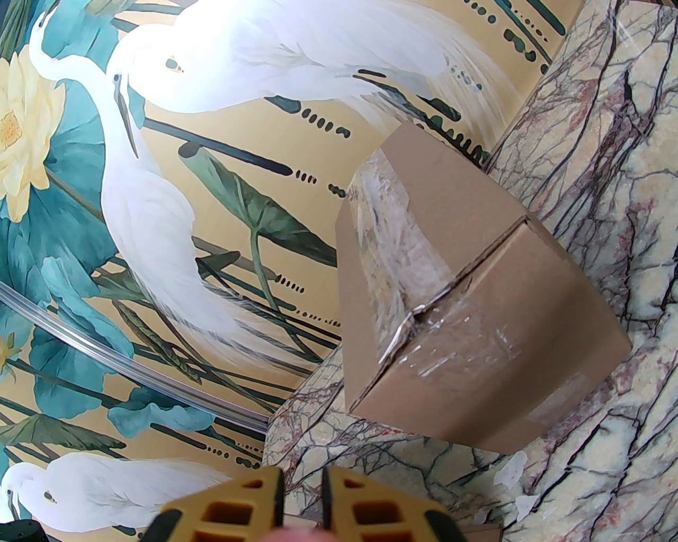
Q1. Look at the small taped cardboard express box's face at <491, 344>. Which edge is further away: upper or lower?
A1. Lower

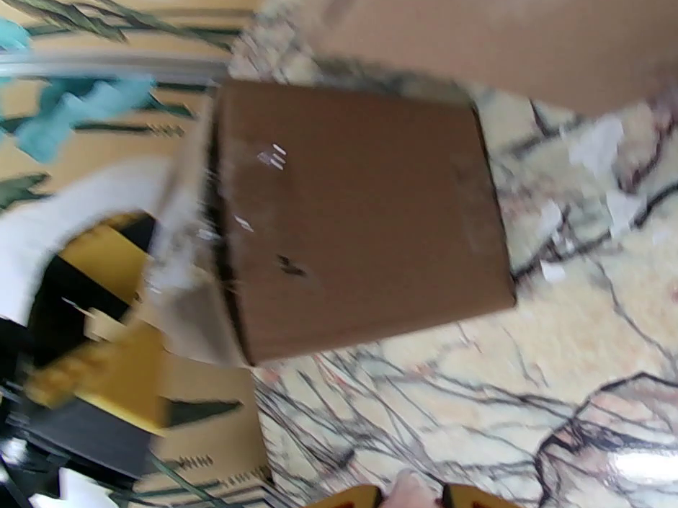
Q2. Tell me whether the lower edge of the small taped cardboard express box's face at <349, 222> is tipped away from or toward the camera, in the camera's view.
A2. Toward

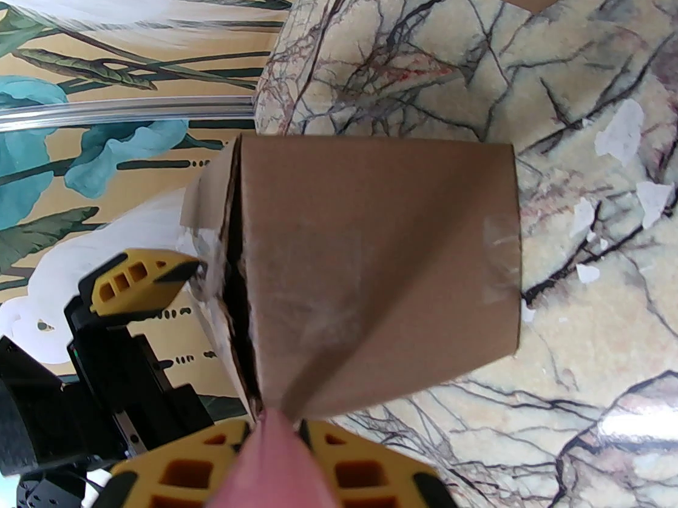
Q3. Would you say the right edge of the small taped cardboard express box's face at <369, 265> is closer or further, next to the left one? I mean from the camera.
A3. Further

